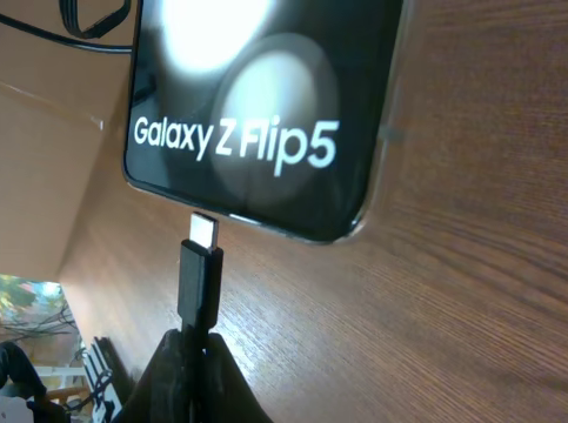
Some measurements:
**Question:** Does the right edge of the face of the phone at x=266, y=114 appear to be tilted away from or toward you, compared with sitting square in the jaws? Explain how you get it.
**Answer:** Normal (right, down, forward): x=-0.58, y=-0.03, z=-0.81
Line between the fingertips: x=0.98, y=0.01, z=0.21
Result: toward

